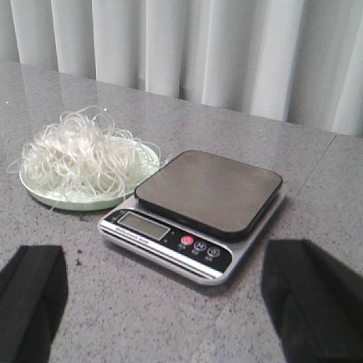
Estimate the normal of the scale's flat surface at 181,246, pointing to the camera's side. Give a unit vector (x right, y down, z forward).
[-0.02, -0.80, -0.59]
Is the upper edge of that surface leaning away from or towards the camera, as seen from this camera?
away
